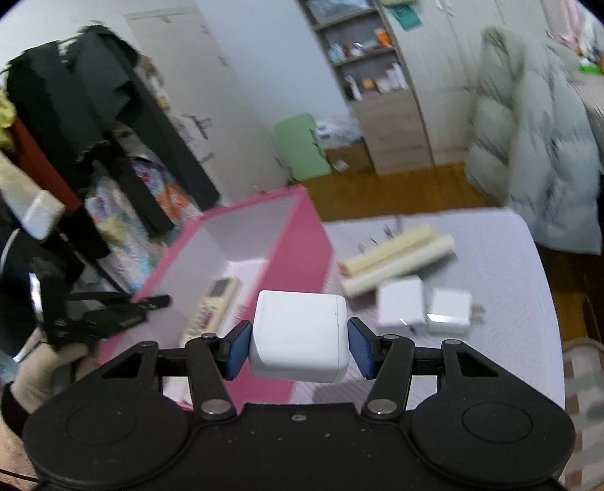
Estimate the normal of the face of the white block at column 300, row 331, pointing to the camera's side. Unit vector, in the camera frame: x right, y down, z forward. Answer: (0.02, -0.68, -0.74)
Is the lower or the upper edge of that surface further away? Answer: Upper
